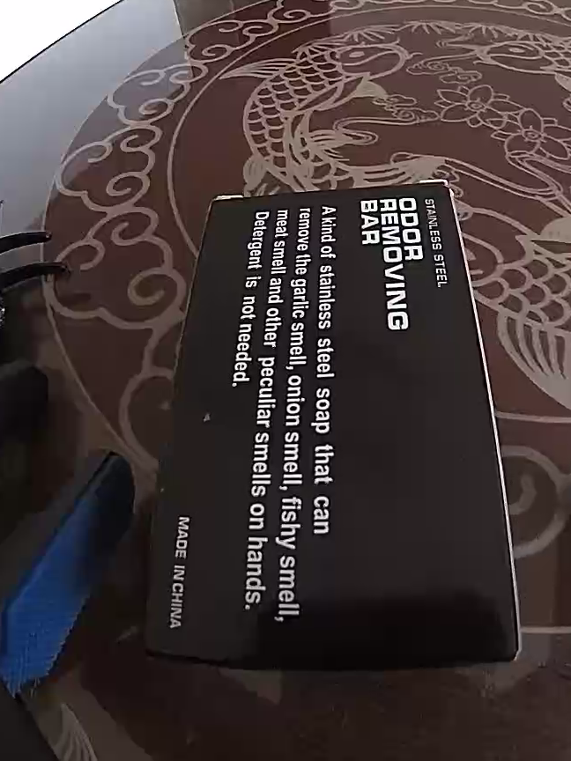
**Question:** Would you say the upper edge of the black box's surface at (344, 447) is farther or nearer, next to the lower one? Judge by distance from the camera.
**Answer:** Farther

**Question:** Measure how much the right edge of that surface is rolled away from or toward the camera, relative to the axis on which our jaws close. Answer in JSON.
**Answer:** {"direction": "toward", "degrees": 3}

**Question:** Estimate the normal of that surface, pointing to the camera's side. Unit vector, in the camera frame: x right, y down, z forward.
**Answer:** (-0.15, -0.48, -0.86)

